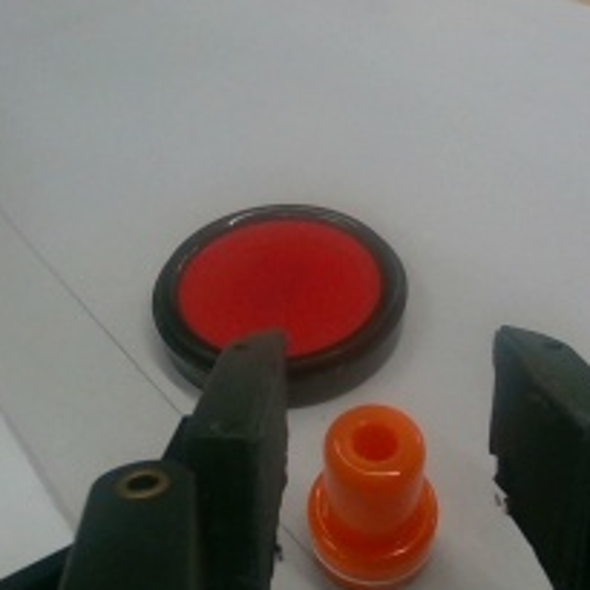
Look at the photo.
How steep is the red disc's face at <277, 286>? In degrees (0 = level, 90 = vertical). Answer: 0 degrees
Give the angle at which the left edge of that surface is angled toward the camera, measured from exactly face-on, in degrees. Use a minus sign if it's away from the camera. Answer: -8
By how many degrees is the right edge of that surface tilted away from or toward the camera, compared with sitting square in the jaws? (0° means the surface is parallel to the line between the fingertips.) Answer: Toward the camera by 2 degrees
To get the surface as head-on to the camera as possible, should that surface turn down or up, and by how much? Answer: Turn it down by 47 degrees
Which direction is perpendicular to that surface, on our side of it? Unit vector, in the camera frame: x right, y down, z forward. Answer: [-0.07, -0.72, -0.69]
